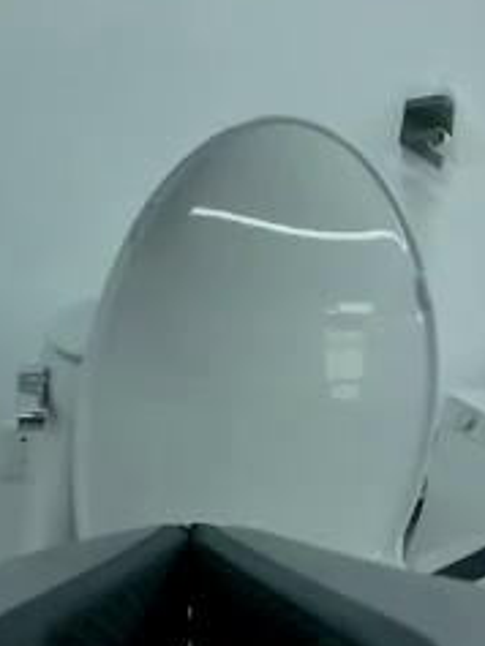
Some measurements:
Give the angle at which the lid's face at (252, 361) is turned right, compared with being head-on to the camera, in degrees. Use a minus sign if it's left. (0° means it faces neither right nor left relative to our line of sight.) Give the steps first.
Normal (right, down, forward): (0.52, 0.01, -0.86)
Result: 33
